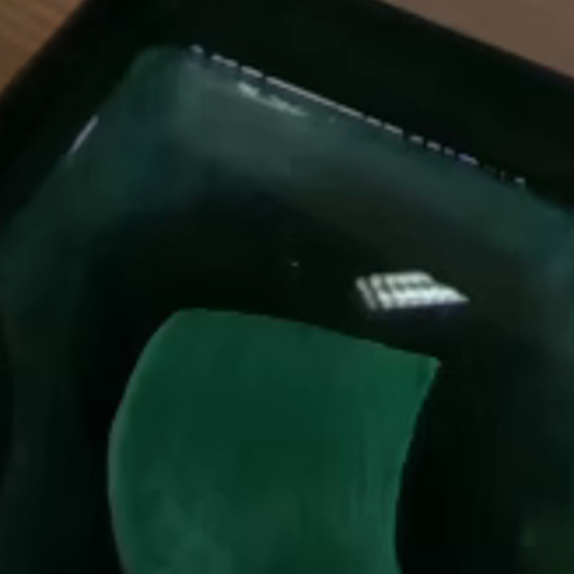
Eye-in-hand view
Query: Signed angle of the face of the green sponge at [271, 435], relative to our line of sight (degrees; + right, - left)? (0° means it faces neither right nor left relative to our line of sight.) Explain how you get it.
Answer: Normal (right, down, forward): (0.22, -0.52, -0.83)
Result: 13
